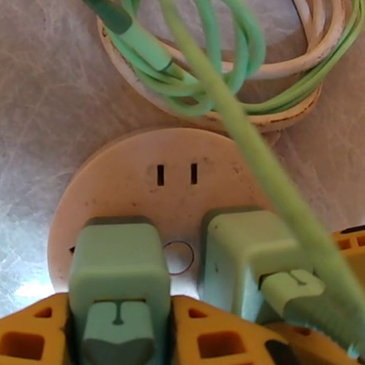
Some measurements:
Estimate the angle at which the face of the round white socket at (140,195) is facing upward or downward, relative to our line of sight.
10 deg down

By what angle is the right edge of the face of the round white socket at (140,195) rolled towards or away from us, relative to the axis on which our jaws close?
2 deg towards

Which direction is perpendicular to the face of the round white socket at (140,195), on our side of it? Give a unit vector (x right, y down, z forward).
x=0.17, y=0.14, z=-0.98

